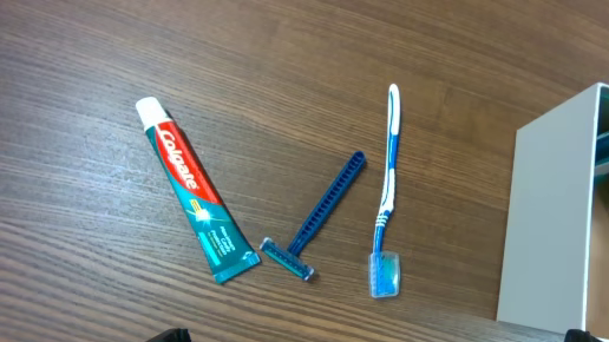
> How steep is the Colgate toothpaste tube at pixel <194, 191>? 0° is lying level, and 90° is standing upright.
4°
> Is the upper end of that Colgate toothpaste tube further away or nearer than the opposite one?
further away
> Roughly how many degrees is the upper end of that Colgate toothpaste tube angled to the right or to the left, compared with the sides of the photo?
to the left by 28°
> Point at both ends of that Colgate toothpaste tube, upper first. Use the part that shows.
<145, 98> and <239, 275>
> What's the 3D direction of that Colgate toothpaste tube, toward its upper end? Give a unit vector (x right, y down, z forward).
[-0.45, -0.88, 0.14]
